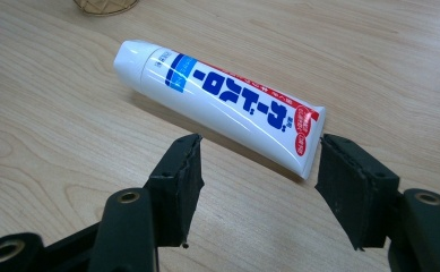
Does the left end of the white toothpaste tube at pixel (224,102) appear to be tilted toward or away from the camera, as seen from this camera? away from the camera
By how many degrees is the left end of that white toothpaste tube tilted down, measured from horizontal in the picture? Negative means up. -25
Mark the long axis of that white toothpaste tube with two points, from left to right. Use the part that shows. (117,53) and (322,148)
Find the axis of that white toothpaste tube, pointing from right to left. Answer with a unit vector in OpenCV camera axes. [-0.90, -0.42, 0.13]
